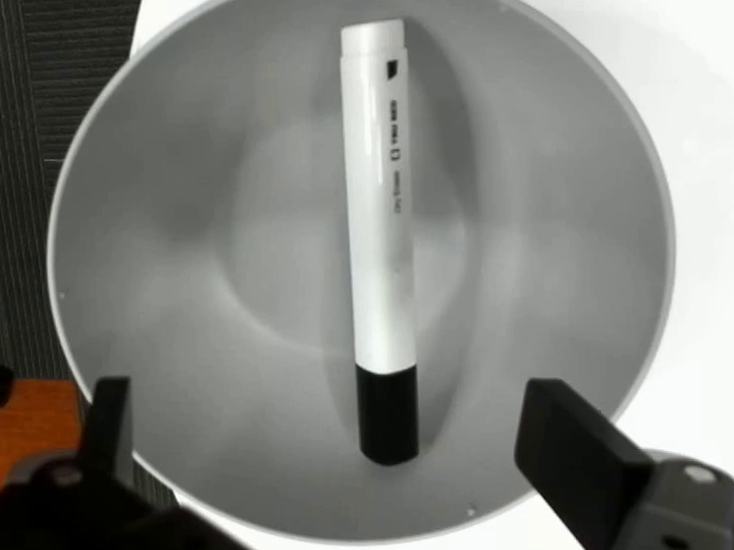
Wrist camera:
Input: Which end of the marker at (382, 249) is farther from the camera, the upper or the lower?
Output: the lower end
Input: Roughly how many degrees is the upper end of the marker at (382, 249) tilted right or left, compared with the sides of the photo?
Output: 2 degrees left
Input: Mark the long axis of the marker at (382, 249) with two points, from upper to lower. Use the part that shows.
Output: (373, 22) and (391, 464)
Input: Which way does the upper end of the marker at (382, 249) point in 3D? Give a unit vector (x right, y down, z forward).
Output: x=-0.05, y=-0.94, z=-0.34
